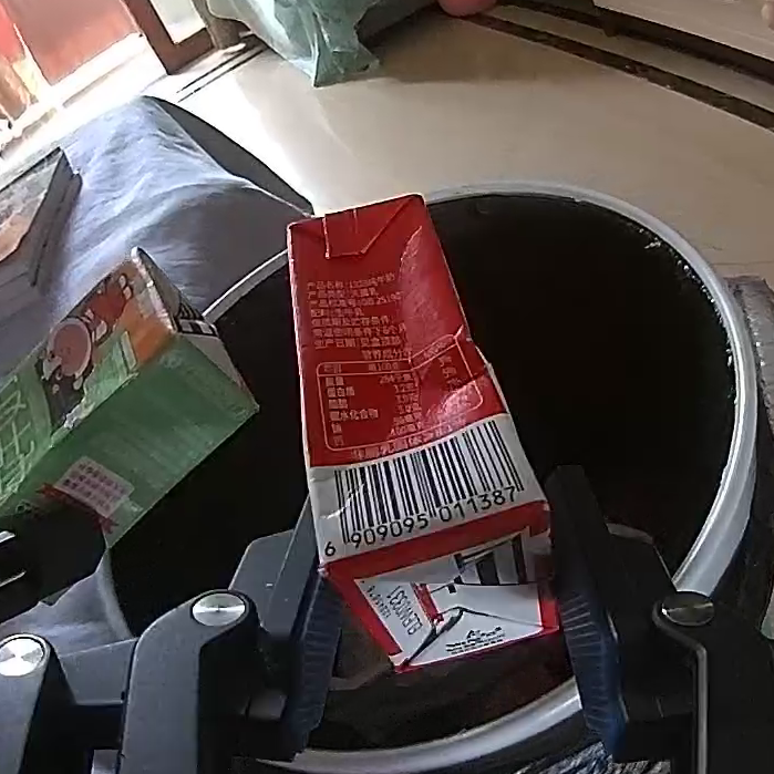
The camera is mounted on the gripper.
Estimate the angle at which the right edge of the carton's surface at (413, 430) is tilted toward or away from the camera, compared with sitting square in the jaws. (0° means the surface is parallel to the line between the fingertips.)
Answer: 8 degrees toward
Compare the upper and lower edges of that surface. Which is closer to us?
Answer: lower
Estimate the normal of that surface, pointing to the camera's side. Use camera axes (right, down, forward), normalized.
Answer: [-0.20, -0.67, -0.72]
